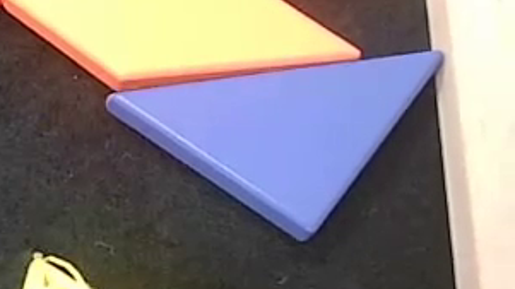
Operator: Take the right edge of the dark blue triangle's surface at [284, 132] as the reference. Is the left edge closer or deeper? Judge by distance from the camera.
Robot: Closer
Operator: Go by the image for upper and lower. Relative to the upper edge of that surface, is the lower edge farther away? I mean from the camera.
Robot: No
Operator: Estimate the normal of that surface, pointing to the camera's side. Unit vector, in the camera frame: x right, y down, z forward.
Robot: [0.21, -0.36, -0.91]
